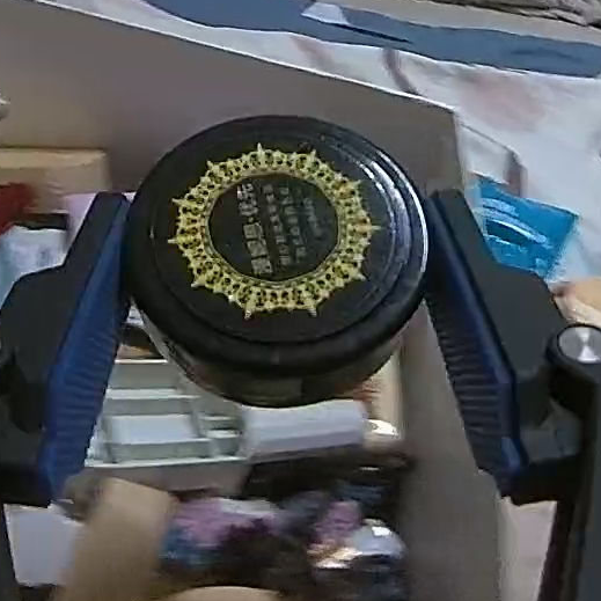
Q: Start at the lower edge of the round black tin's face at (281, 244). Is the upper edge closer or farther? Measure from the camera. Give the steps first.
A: Normal (right, down, forward): [0.03, -0.40, -0.91]
Result: Farther
